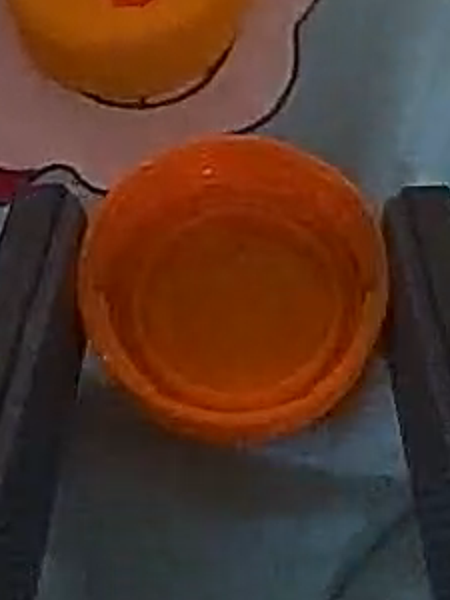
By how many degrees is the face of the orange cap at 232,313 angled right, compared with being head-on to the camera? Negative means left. -1
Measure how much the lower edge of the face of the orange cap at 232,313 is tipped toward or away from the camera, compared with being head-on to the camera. Away from the camera by 4 degrees.
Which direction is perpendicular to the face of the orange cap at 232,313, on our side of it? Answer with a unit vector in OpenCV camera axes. (-0.02, 0.05, -1.00)
